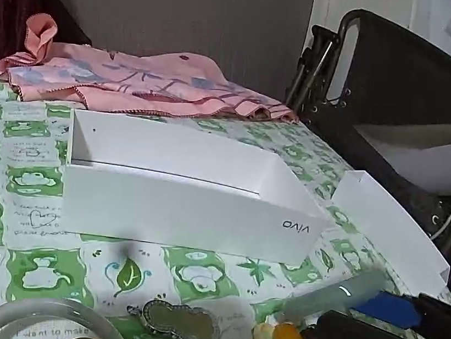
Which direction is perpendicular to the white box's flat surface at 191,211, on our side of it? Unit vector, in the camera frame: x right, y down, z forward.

x=0.31, y=0.48, z=-0.82

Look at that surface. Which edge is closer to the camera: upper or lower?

Upper

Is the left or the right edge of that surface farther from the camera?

Right

